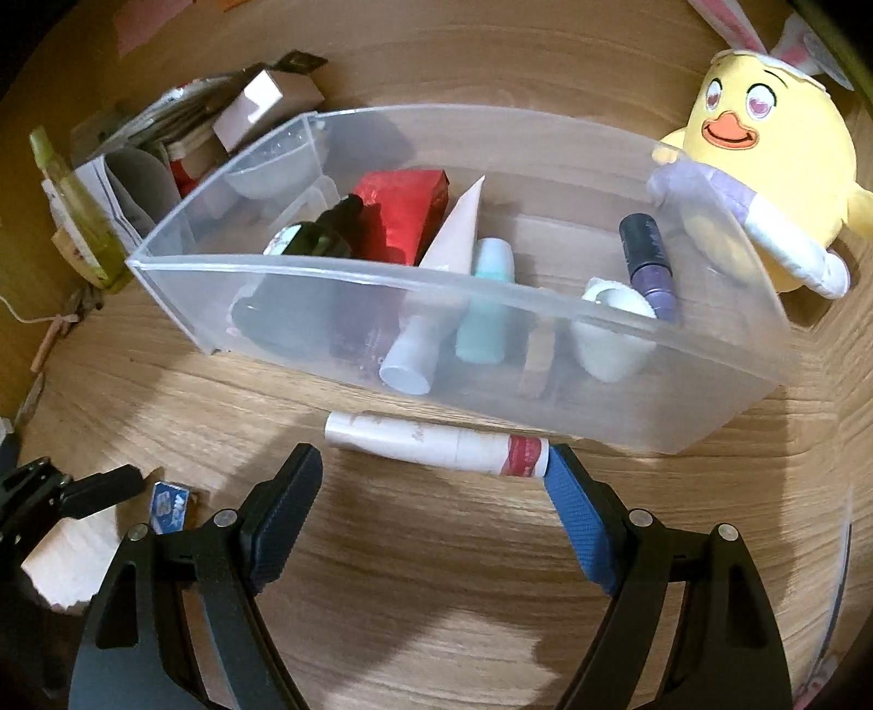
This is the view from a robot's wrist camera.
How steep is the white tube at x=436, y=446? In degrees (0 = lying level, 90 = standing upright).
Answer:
3 deg
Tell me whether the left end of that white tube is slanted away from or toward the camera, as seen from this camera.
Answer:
away
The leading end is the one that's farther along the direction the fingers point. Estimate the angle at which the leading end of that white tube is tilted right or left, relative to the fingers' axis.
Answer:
left by 75 deg
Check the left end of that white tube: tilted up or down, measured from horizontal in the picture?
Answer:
up
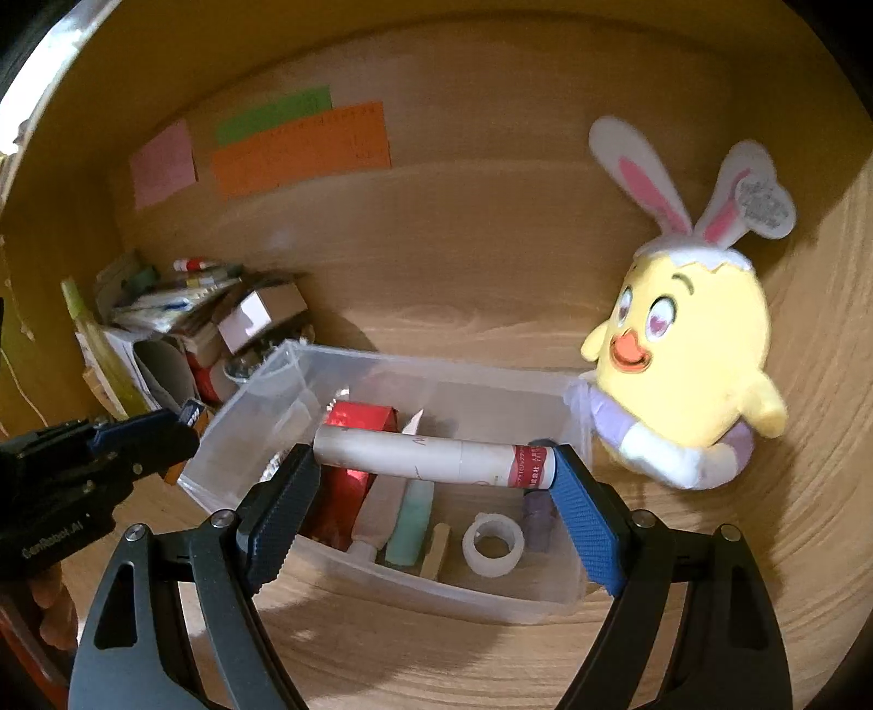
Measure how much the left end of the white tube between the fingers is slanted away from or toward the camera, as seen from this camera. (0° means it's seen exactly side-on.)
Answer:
away by 1 deg
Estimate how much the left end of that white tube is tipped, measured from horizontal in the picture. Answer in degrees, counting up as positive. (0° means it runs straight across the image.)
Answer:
8
